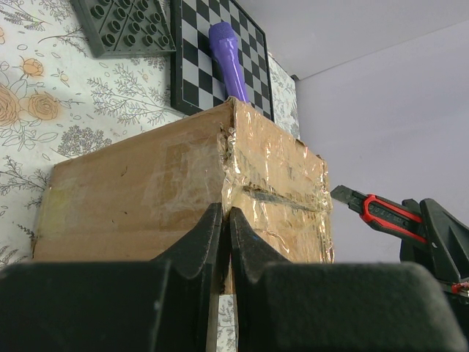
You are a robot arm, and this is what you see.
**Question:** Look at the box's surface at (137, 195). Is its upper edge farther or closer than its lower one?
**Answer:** farther

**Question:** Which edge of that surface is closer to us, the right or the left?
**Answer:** the right edge

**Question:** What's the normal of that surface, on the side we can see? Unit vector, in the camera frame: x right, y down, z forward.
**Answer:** (-0.57, -0.29, -0.77)

